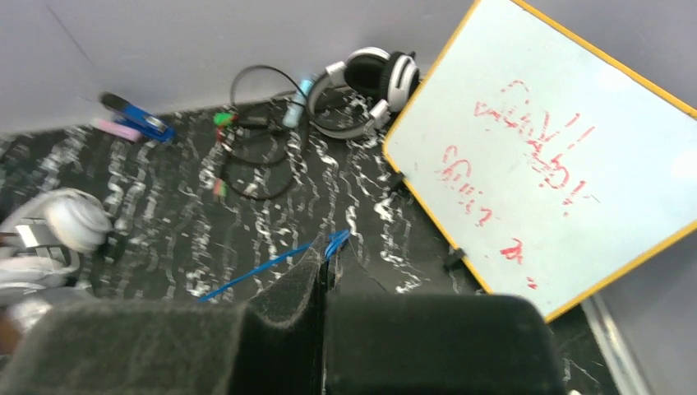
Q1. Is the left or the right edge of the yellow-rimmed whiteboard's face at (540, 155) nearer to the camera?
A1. right

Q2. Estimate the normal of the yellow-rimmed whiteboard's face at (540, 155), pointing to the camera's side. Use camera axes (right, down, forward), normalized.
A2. x=-0.76, y=0.02, z=-0.65

